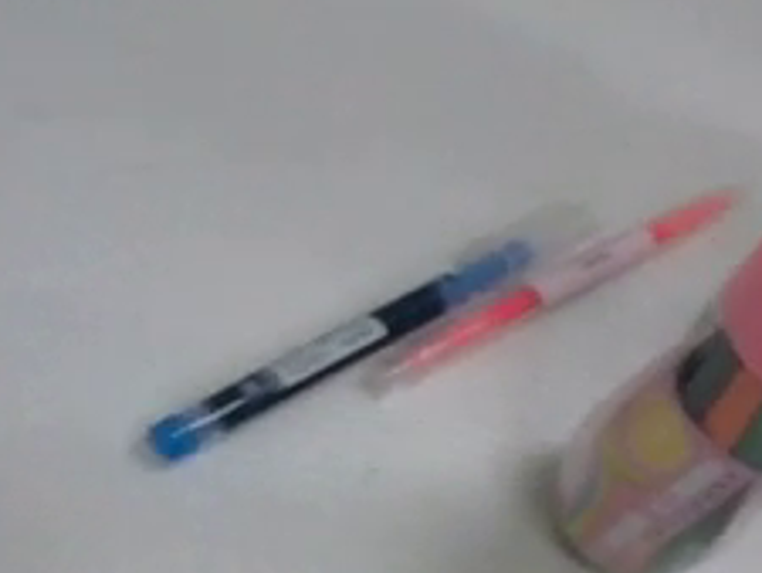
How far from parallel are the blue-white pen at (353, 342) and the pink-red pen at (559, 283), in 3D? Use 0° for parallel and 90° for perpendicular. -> 3 degrees.
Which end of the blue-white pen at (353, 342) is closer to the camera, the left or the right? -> Left.
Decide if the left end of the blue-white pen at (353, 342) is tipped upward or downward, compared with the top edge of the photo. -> Down.
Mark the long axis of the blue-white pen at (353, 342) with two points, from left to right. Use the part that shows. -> (149, 450) and (535, 246)
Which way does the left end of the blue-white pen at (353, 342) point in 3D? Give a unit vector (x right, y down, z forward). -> x=-0.71, y=0.39, z=-0.59
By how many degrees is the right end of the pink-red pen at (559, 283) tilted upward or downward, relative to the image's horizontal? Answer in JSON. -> {"direction": "up", "degrees": 27}
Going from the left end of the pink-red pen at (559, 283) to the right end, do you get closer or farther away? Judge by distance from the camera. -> Farther away.
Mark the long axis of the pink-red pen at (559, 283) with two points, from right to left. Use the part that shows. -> (732, 194) and (372, 379)
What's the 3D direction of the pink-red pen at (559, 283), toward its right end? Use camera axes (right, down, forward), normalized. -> x=0.74, y=-0.37, z=0.56
